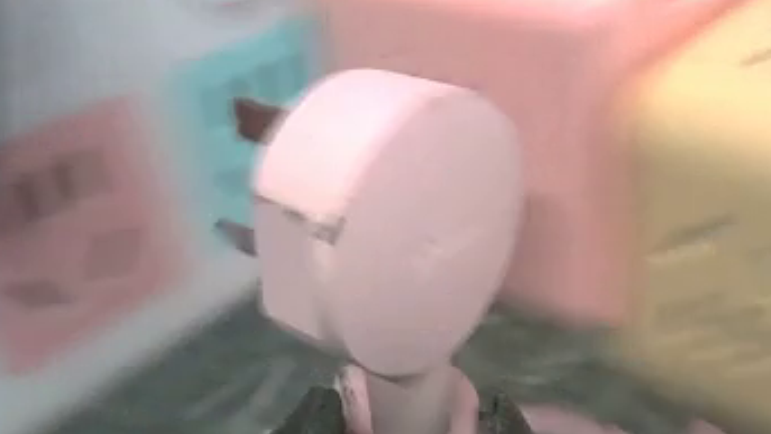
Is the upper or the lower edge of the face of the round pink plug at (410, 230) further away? Lower
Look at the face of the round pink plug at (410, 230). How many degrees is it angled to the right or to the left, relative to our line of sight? 42° right
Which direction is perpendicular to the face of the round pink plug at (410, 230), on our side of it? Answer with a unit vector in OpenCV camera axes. x=0.63, y=0.21, z=-0.74
